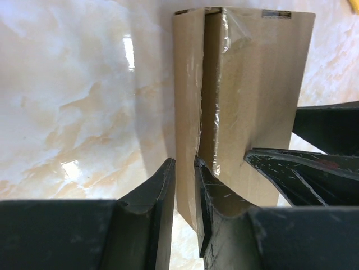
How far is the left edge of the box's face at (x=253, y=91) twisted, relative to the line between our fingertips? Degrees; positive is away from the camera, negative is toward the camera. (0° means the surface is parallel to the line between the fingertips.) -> -33
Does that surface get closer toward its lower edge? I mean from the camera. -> no
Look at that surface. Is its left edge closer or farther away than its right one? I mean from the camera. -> closer
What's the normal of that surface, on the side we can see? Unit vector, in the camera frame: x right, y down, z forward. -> (0.52, 0.36, -0.78)
